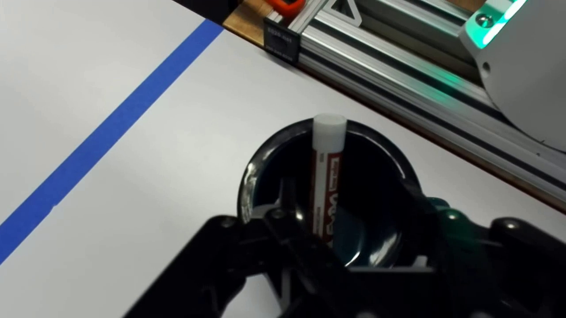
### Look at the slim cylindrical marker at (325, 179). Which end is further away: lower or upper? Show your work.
Ends: upper (331, 114); lower (319, 245)
Axis, lower to upper (right, down, forward): (0.03, -0.92, -0.39)
Result: The lower end.

